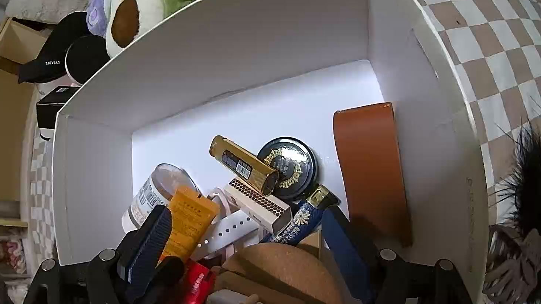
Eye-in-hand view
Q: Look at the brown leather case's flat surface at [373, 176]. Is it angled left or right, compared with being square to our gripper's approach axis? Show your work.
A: Normal (right, down, forward): (-0.56, 0.04, -0.83)
Fingers: (-0.10, -0.28, 0.96)
Result: Left.
